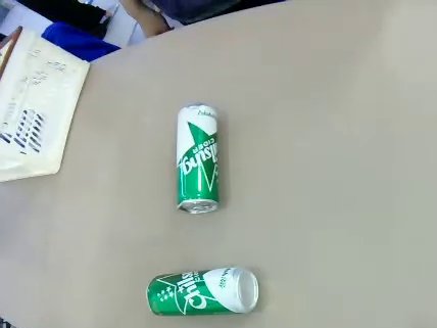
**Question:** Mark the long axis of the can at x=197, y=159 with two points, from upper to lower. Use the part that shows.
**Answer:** x=197, y=104 and x=199, y=213

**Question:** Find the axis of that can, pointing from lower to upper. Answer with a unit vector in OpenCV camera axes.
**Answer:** (-0.05, -0.93, 0.36)

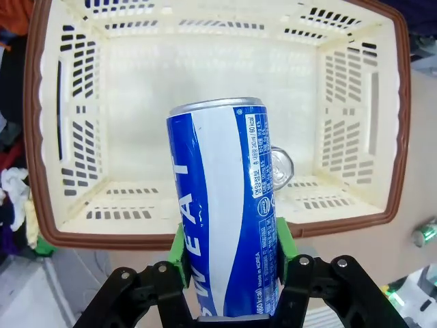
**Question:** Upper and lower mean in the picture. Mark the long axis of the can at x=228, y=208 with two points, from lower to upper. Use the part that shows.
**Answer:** x=238, y=318 and x=218, y=99

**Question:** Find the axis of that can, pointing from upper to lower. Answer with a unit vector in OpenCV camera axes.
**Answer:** (0.09, 0.99, 0.11)

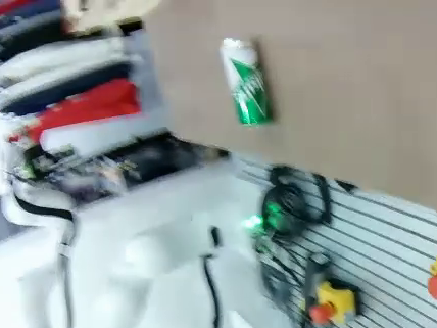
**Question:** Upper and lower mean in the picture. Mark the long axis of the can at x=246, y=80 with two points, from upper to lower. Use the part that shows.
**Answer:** x=235, y=36 and x=256, y=125

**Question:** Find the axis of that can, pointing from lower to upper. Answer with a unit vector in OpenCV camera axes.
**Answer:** (-0.25, -0.95, -0.20)

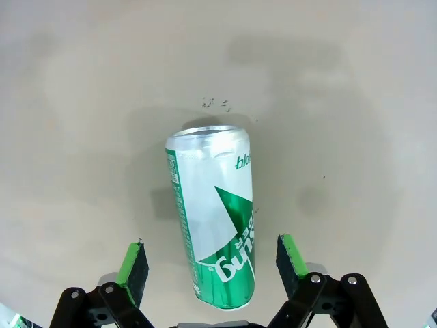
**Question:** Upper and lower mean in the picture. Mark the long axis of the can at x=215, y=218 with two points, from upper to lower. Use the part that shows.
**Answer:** x=205, y=126 and x=226, y=310

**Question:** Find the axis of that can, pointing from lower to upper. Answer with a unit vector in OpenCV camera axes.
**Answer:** (-0.10, -0.95, -0.28)

